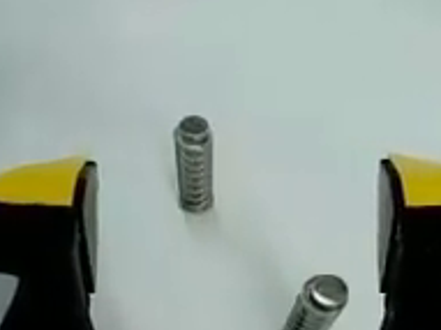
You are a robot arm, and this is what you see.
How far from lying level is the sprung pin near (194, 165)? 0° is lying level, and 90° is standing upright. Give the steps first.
Ends: lower (197, 213); upper (192, 116)
Axis, upper to lower (right, down, forward): [-0.01, 0.61, 0.79]
Up: [0.02, -0.63, -0.78]
Result: 88 degrees.

